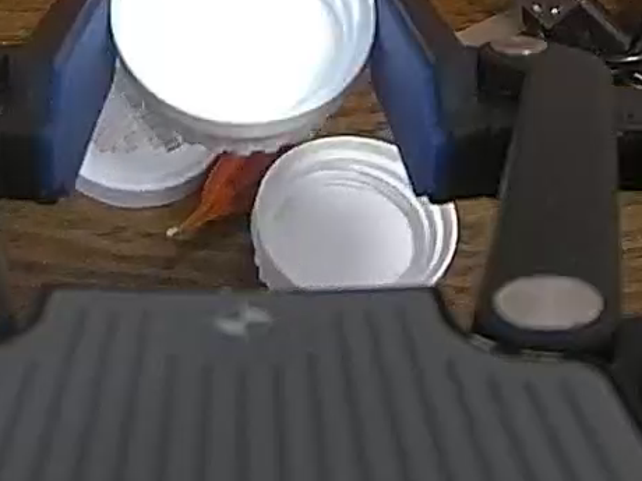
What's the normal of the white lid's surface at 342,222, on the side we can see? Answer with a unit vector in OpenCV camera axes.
x=0.24, y=-0.43, z=-0.87
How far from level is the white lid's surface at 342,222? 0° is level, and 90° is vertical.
5 deg.
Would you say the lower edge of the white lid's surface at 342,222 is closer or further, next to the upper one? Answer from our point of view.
Closer.
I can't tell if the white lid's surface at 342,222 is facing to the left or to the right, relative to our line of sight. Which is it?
Right.
